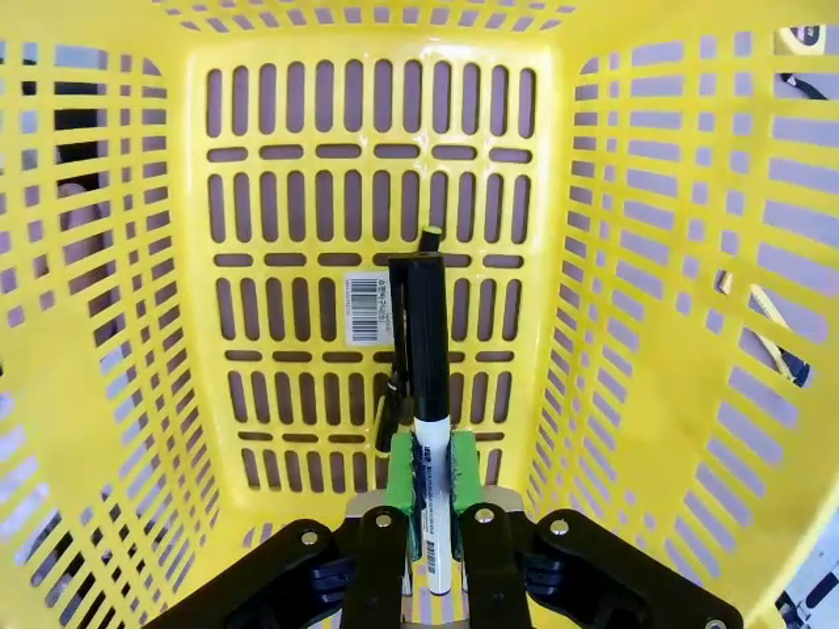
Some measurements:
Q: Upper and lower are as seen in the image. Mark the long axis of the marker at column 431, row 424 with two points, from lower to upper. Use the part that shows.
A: column 441, row 594 and column 420, row 253
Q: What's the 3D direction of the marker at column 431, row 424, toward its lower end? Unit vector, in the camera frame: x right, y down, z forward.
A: (0.07, 0.97, 0.24)
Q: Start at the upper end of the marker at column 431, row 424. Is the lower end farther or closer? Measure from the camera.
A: farther
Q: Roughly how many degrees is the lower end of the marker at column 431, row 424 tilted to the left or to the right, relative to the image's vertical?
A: 4 degrees right
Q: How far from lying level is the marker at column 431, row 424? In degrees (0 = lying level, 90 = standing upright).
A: 7 degrees
